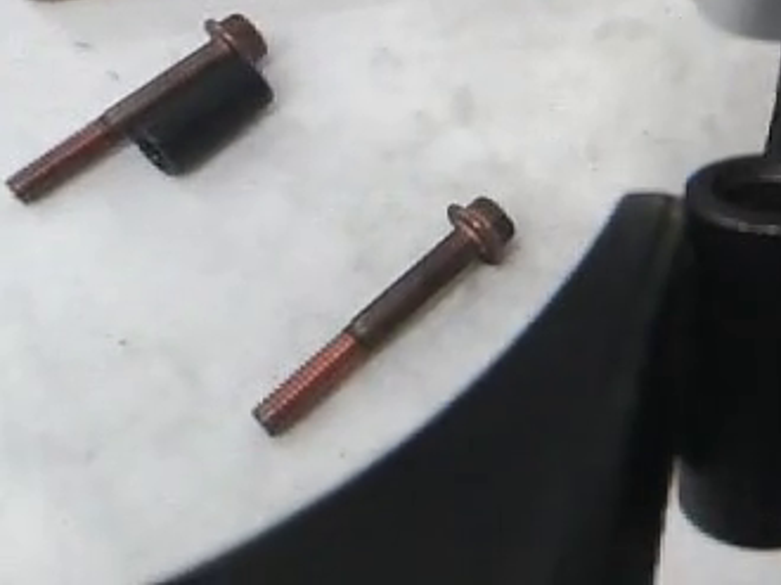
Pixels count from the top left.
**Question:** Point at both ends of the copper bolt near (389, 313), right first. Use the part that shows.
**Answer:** (502, 211) and (263, 427)

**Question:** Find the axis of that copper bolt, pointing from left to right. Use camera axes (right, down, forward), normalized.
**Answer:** (0.74, -0.66, 0.17)

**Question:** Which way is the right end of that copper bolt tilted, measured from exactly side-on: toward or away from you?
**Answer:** Away from me

